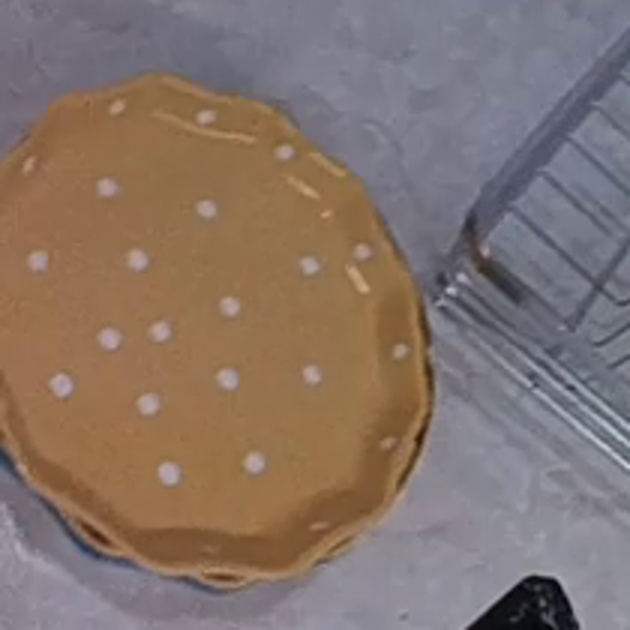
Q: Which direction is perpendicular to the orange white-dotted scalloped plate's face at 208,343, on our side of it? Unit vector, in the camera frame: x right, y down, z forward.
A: [0.41, -0.34, -0.85]
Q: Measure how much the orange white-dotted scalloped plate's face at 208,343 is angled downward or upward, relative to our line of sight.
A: 20° up.
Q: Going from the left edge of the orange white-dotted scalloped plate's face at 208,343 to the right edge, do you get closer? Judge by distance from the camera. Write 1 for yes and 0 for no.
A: 0
